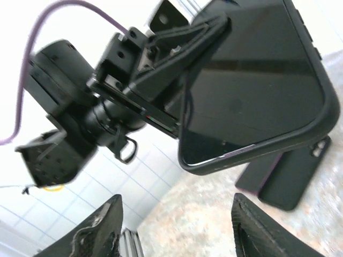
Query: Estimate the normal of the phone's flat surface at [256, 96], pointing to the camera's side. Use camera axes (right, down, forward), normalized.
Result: [-0.74, -0.42, -0.52]
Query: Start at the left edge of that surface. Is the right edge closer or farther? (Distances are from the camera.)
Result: closer
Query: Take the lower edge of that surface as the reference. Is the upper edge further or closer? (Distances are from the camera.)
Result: further
